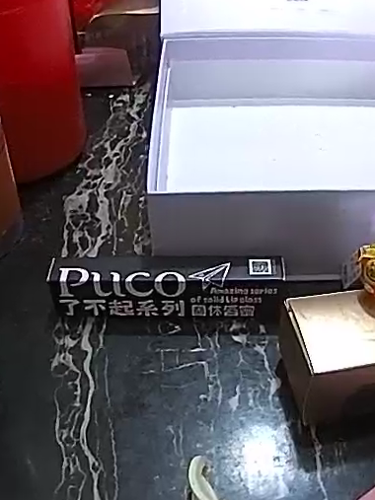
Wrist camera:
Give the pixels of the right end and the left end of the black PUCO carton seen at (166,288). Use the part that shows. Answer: (284,289) and (48,287)
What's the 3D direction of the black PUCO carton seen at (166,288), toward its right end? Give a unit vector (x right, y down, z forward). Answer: (1.00, 0.00, -0.06)
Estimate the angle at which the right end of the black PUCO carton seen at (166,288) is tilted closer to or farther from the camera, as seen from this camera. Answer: 6° closer to the camera
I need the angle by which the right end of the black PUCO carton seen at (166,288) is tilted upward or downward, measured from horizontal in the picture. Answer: 0°
